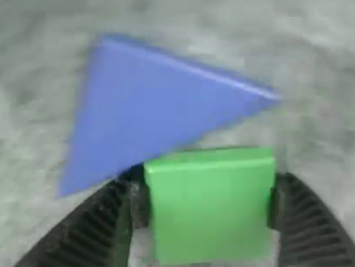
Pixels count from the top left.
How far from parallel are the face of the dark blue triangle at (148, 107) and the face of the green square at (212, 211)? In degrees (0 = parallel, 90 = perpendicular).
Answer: 4°
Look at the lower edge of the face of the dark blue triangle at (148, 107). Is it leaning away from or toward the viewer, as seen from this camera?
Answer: away from the viewer
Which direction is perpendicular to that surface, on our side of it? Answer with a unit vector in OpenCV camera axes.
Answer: x=-0.02, y=0.46, z=-0.89
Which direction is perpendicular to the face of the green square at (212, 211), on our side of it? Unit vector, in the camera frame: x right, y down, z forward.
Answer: x=0.02, y=0.51, z=-0.86
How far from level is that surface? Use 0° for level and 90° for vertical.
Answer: 2°
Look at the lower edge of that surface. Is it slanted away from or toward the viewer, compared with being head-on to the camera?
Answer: away from the viewer
